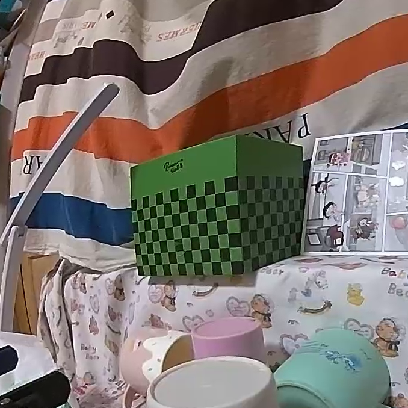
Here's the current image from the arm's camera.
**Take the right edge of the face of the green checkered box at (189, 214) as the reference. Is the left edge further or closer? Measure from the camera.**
further

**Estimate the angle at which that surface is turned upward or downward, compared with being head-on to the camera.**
7° down

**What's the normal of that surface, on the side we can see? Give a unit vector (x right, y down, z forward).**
(-0.68, 0.06, -0.73)

